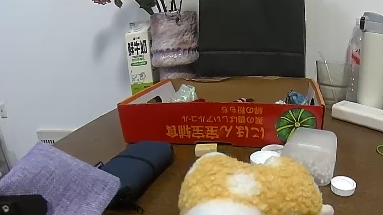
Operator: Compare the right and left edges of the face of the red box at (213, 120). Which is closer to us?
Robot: right
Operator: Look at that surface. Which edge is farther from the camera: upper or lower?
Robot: lower
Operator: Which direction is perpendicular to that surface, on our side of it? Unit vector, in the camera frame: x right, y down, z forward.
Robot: [-0.31, 0.34, -0.89]
